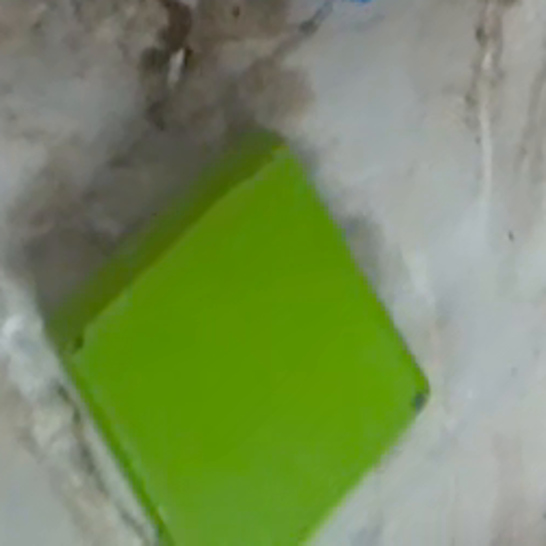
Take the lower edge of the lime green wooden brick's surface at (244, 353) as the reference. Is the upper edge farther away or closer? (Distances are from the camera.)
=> closer
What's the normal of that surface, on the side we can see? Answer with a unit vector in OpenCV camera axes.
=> x=0.26, y=0.16, z=-0.95
